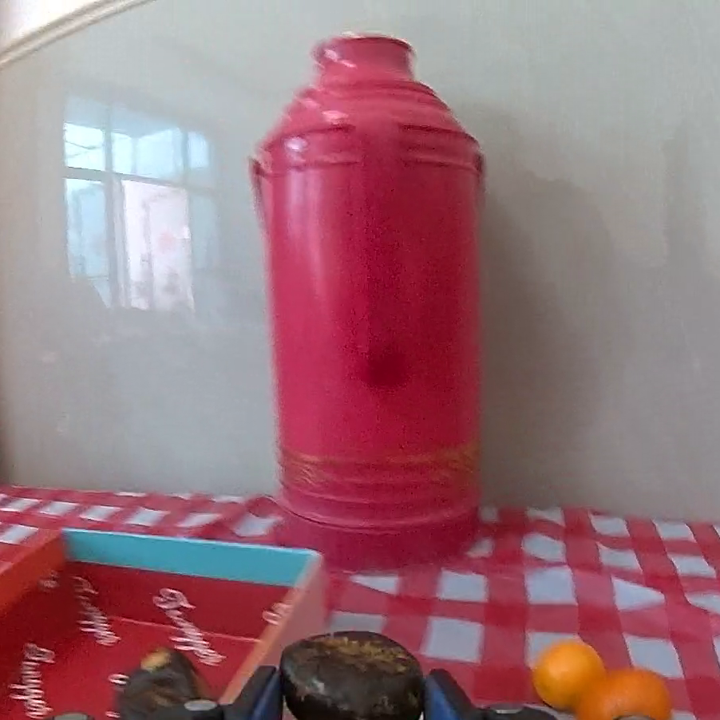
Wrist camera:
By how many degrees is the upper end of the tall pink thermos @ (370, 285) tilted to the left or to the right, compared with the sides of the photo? 5° to the left
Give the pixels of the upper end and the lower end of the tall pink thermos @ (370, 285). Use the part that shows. (348, 35) and (388, 542)
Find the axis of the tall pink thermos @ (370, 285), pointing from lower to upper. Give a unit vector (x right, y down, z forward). (-0.08, -0.99, -0.15)
